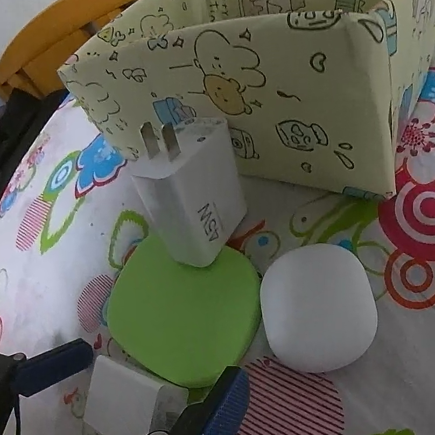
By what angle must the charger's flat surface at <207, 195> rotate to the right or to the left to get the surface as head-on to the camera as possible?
turn it 52 degrees to the left
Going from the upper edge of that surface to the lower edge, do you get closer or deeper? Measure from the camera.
deeper
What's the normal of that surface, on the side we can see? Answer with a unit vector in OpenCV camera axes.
(0.80, 0.23, -0.56)
